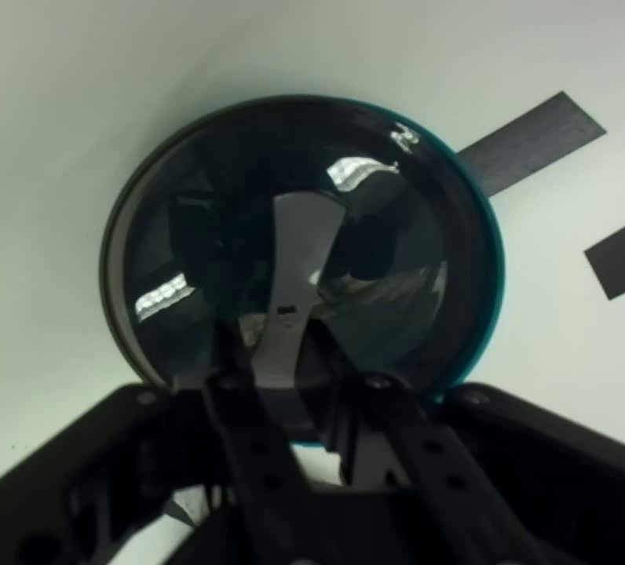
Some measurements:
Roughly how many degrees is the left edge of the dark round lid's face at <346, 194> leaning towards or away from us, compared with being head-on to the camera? 7 degrees towards
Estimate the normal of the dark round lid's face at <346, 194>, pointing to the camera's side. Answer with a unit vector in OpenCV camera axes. (0.06, 0.23, -0.97)
